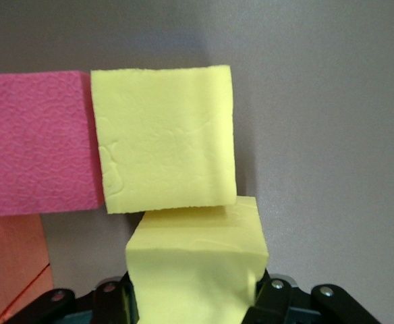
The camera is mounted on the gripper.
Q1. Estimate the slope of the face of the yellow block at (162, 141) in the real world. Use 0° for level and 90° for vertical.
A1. 4 deg

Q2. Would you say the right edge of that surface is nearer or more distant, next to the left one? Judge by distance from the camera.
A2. nearer

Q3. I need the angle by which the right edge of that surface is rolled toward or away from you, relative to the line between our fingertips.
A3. toward by 2 deg

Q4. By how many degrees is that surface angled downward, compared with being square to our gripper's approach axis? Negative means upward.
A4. 5

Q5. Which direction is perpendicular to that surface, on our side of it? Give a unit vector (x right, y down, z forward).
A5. (-0.10, 0.19, -0.98)

